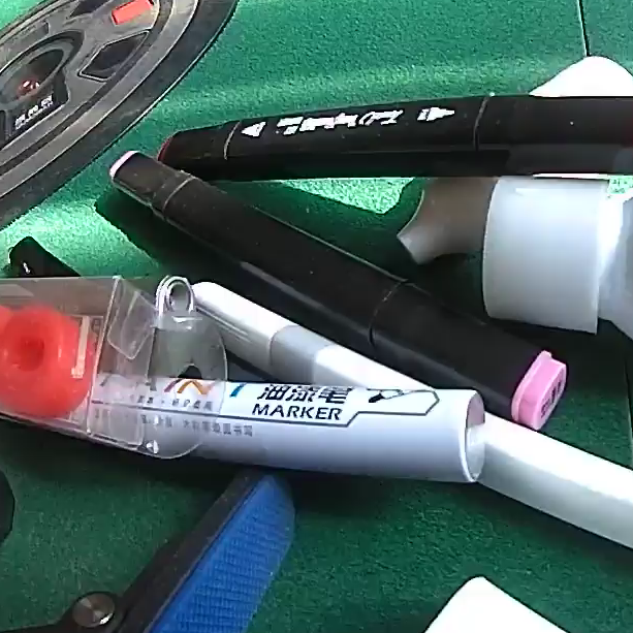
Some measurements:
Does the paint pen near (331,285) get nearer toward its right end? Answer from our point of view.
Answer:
yes
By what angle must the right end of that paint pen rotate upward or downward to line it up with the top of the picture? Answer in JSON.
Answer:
{"turn": "up", "degrees": 29}
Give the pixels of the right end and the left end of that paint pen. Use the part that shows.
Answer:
(556,403) and (116,159)
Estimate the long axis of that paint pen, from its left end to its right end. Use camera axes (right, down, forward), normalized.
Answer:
x=0.71, y=0.41, z=-0.58
